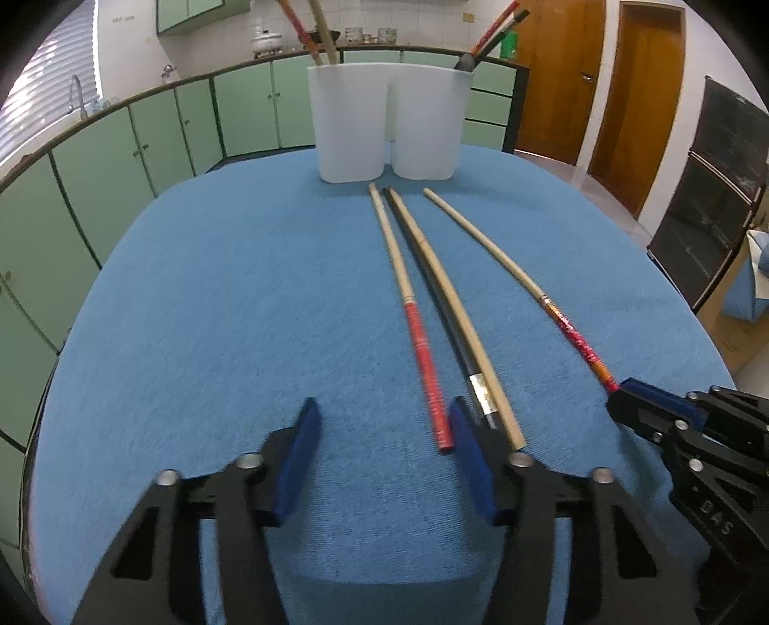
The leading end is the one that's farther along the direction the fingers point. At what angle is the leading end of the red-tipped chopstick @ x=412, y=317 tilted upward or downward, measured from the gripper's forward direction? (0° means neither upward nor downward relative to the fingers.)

37° up

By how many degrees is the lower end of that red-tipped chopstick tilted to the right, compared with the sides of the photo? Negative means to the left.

16

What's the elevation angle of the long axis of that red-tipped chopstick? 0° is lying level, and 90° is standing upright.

0°

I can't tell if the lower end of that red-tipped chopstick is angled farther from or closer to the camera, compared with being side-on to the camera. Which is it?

Closer

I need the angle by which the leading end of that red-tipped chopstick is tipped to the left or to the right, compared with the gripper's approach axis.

11° left

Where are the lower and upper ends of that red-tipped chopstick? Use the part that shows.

x=448, y=452 and x=373, y=183

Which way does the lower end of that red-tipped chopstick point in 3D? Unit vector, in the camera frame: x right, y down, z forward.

(0.15, 0.75, -0.64)

